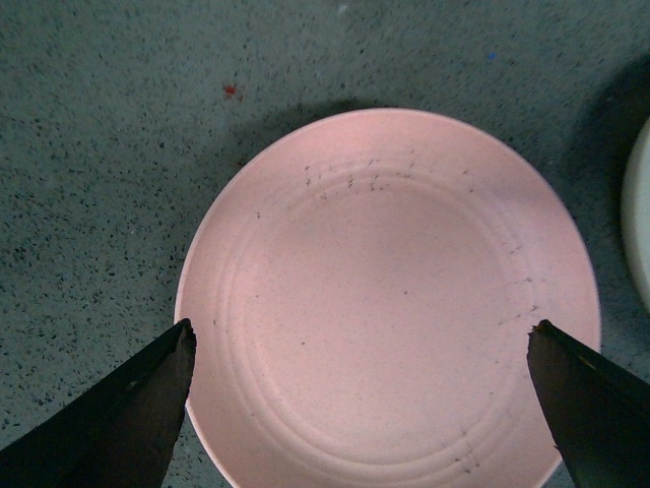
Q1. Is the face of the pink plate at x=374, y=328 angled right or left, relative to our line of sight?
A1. right

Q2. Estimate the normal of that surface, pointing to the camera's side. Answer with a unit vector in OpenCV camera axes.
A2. x=0.12, y=-0.14, z=-0.98

